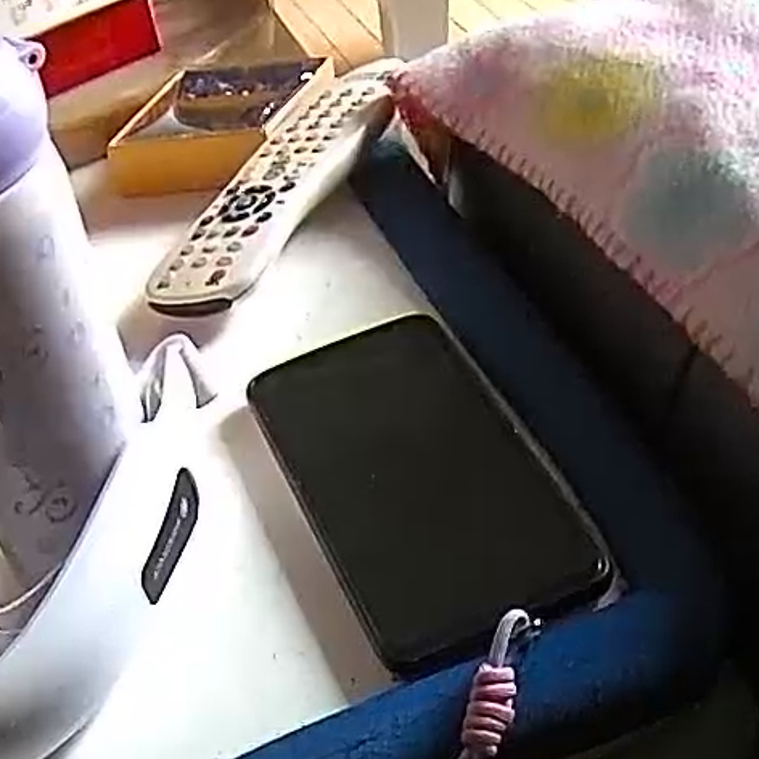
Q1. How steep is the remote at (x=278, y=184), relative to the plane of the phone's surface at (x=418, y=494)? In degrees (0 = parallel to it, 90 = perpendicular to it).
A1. 7°.

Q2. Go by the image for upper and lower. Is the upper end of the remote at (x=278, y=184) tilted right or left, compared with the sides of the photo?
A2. Right.

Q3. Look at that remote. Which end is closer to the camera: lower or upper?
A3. Lower.

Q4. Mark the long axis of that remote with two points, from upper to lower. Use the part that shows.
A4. (x=392, y=54) and (x=173, y=323)

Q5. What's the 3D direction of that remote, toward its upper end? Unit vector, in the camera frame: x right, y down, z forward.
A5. x=0.38, y=-0.71, z=0.60

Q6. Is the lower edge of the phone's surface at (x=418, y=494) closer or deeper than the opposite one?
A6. Closer.

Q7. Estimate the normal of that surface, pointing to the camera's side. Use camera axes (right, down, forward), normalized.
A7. x=-0.12, y=-0.77, z=-0.62

